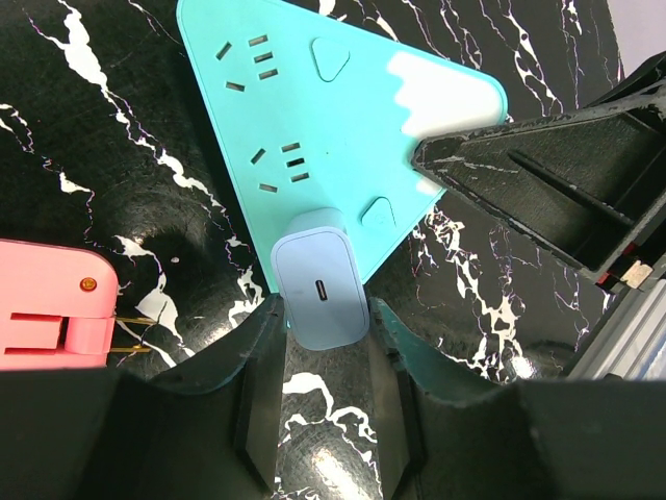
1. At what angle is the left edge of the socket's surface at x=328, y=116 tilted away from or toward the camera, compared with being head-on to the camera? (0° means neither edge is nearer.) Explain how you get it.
Normal (right, down, forward): [-0.04, 0.25, -0.97]
Result: away by 3 degrees
